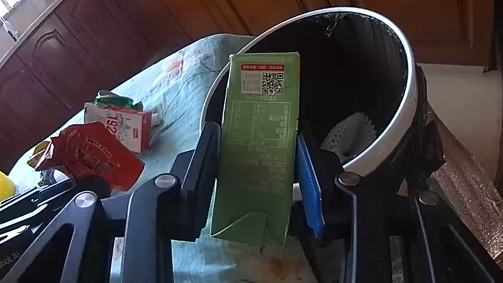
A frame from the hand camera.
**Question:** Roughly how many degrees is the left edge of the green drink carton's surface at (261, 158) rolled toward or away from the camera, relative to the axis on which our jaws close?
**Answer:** 9 deg away from the camera

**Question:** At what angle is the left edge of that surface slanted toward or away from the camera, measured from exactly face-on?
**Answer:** 7 deg away from the camera

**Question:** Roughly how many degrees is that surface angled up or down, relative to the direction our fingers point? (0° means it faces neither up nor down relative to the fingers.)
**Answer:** 37 deg up

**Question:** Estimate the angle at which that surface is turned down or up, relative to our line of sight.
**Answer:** 1 deg up

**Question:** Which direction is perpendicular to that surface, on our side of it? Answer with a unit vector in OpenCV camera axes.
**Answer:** [-0.16, -0.08, -0.98]

